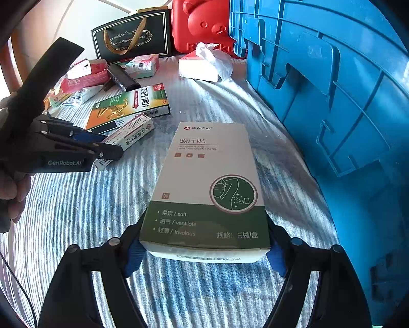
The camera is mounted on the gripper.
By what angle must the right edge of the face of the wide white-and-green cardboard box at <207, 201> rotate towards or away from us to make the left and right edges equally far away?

0°

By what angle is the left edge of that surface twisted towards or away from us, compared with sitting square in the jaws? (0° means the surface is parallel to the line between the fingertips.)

1° away from us

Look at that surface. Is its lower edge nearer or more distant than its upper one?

nearer

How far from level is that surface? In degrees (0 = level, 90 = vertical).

13°

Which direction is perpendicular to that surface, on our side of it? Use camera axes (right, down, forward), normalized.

x=-0.01, y=-0.72, z=-0.69

